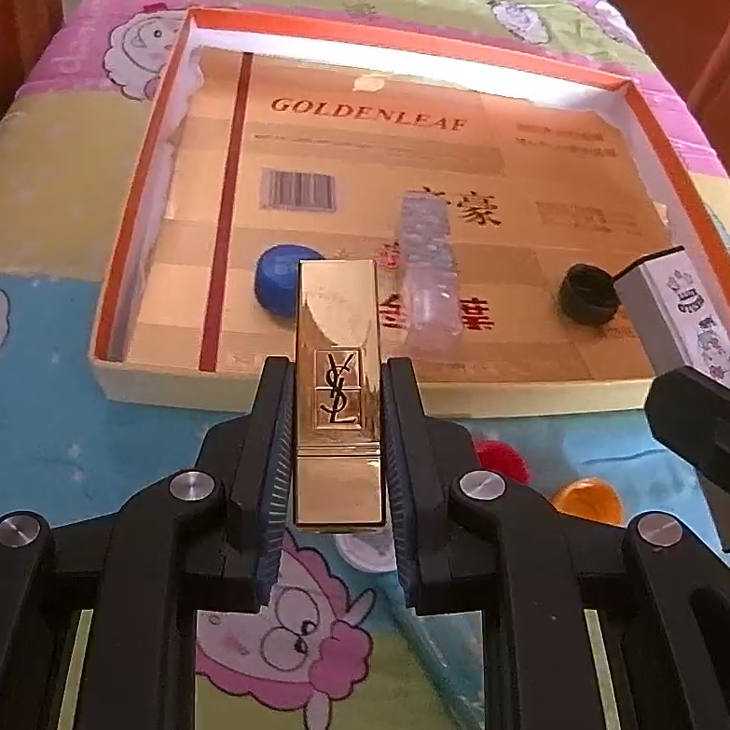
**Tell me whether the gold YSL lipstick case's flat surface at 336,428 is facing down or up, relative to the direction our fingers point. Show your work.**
Normal (right, down, forward): [0.05, -0.24, -0.97]
Fingers: [-0.05, -0.49, 0.87]
Result: up

